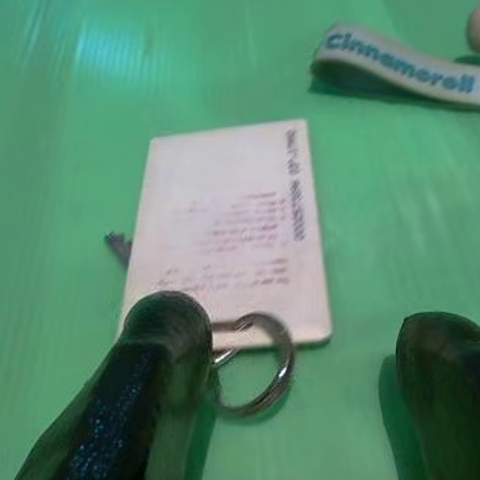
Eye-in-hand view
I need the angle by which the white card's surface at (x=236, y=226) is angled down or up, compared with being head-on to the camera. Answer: 42° up
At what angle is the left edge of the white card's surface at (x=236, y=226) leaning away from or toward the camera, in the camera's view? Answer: 13° away
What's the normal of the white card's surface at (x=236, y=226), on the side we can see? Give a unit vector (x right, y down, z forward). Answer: x=-0.16, y=-0.64, z=-0.75
